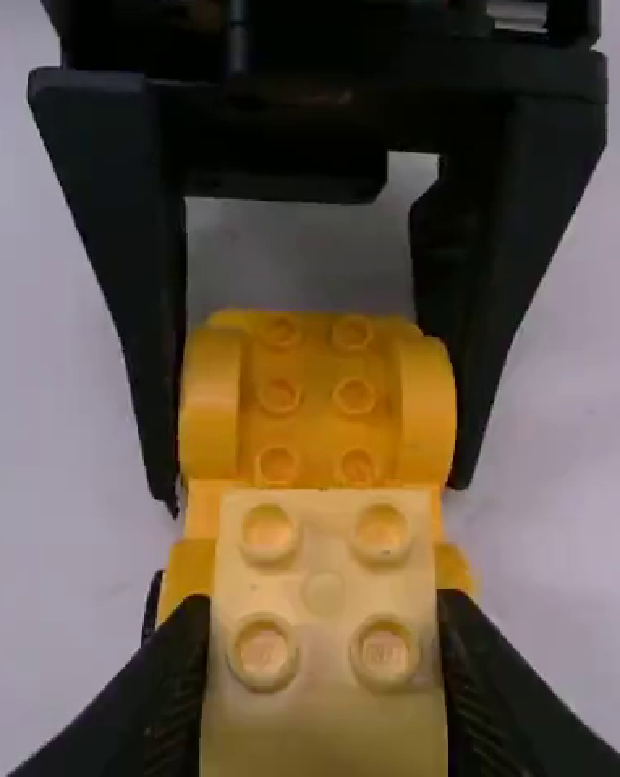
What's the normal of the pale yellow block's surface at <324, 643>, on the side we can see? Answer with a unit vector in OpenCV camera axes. x=0.01, y=-0.43, z=-0.90
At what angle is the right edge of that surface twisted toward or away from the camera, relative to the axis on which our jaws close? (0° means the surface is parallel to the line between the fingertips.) 3° away.
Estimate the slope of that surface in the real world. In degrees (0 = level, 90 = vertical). 3°.
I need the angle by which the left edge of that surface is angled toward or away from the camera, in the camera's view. 2° toward.
